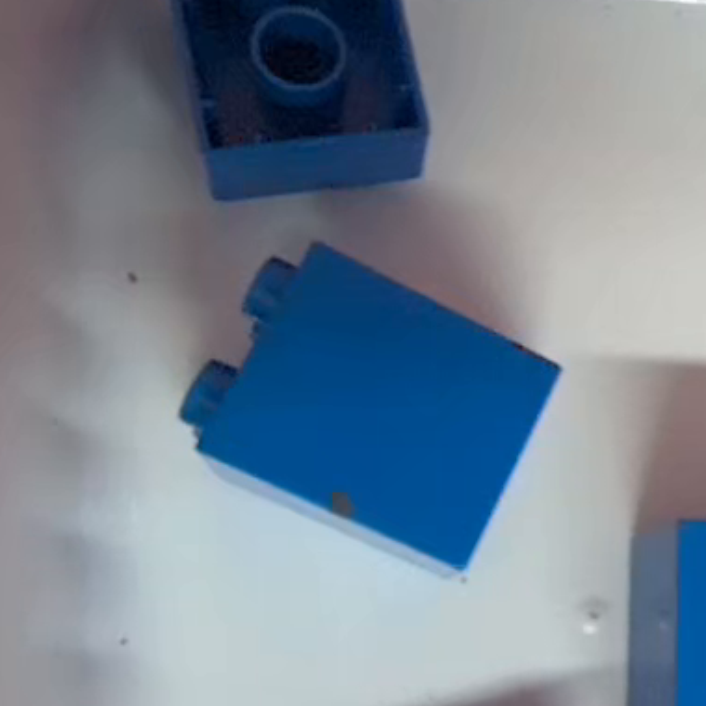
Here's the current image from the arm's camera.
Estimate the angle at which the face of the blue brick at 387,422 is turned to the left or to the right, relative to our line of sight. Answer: 2 deg to the right
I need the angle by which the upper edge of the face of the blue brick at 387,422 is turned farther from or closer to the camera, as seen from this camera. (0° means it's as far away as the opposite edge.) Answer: 8 deg farther from the camera
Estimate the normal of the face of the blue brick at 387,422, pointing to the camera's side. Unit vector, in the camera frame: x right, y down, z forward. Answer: [0.01, -0.18, -0.98]
